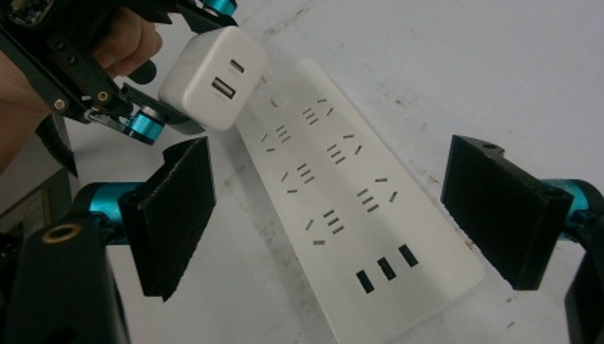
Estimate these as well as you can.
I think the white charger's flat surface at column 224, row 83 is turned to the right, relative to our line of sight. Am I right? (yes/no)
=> yes
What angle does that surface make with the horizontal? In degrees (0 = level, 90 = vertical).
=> 61 degrees
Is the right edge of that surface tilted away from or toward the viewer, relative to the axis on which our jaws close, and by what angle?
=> 27 degrees away
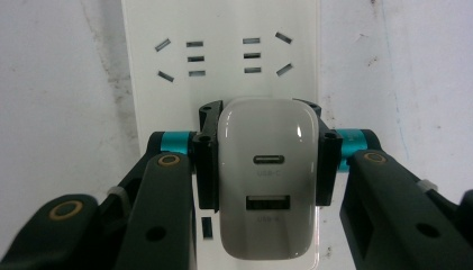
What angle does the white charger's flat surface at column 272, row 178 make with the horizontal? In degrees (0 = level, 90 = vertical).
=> 1 degree
